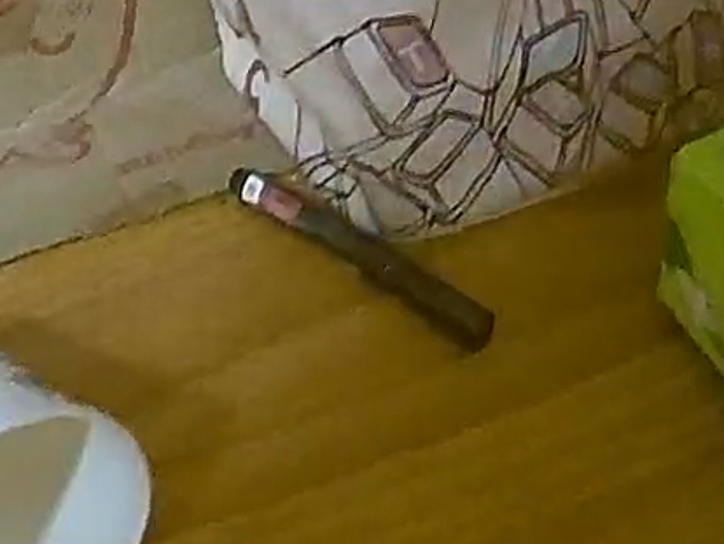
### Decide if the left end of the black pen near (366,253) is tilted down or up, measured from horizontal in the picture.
Up

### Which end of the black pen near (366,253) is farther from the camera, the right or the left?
Left

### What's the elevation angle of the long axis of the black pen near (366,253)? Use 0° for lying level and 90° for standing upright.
2°

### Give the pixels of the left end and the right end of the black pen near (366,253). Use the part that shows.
(236,174) and (491,339)

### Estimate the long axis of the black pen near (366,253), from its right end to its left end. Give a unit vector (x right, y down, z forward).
[-0.77, -0.45, 0.46]

